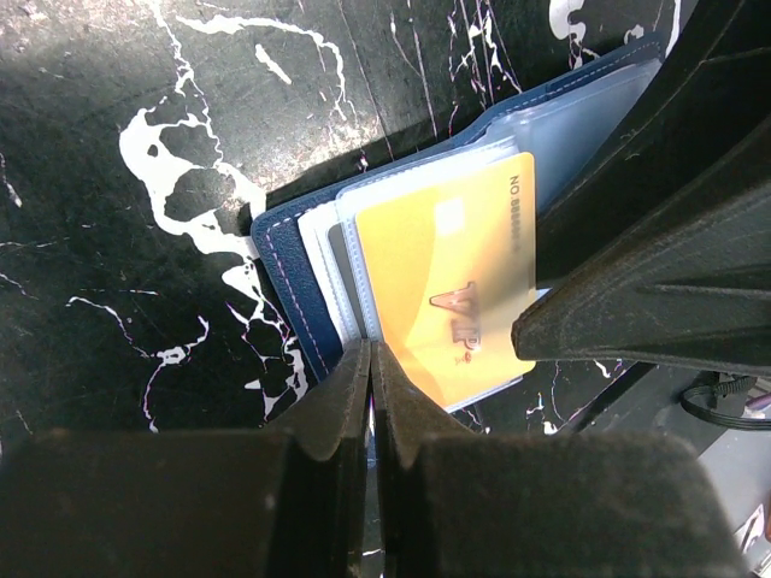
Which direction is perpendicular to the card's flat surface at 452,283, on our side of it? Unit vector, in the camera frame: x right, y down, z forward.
(0.35, 0.46, -0.82)
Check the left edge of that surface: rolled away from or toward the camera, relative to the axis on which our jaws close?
Toward
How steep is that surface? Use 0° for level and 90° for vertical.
11 degrees
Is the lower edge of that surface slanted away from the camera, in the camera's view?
Yes
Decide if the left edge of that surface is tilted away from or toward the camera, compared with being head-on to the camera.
Toward
